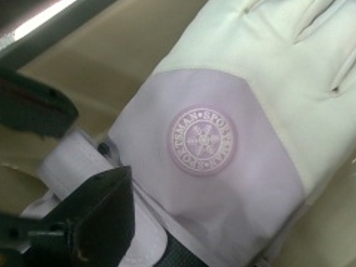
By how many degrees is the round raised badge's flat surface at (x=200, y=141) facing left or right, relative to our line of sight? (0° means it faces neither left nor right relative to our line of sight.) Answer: 0 deg
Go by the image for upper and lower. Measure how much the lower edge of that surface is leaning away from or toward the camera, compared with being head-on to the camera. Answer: 6 deg toward
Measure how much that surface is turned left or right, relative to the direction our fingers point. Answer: 3 deg right
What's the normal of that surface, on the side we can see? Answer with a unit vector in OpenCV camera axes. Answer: [-0.08, -0.13, -0.99]
